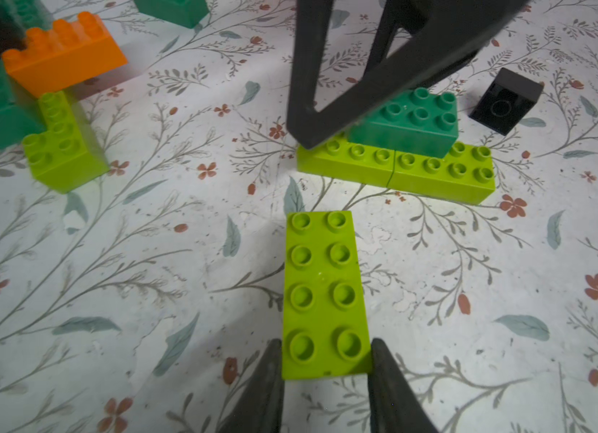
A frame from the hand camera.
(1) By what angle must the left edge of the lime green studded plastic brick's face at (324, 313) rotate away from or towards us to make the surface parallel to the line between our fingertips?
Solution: Turn it 1 deg away from us
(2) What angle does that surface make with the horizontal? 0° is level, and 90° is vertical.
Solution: 7 deg
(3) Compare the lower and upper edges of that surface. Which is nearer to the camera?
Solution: Lower
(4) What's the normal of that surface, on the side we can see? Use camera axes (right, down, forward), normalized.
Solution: [-0.09, -0.53, -0.84]
